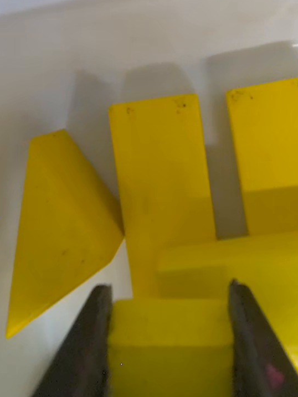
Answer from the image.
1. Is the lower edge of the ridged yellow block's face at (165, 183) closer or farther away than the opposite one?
Farther away
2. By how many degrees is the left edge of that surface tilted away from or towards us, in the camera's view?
3° away
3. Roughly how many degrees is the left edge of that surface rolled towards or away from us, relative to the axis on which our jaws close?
2° away
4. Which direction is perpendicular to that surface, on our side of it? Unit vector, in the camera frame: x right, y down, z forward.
x=-0.09, y=0.24, z=-0.97
